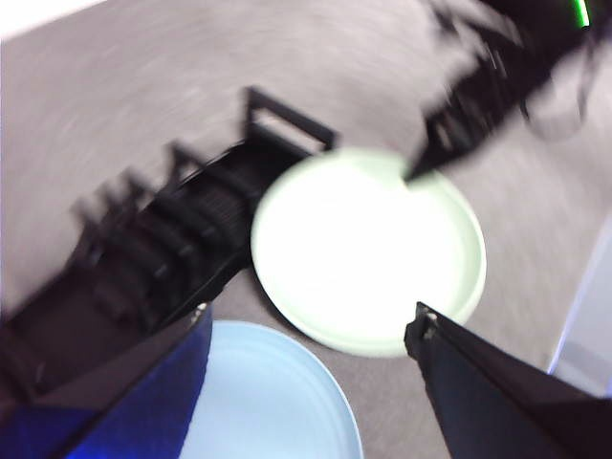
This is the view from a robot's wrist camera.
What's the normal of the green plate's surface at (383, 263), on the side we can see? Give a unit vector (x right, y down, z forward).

[0.02, -0.60, -0.80]

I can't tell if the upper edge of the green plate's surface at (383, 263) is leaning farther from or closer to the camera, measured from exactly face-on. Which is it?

Farther from the camera

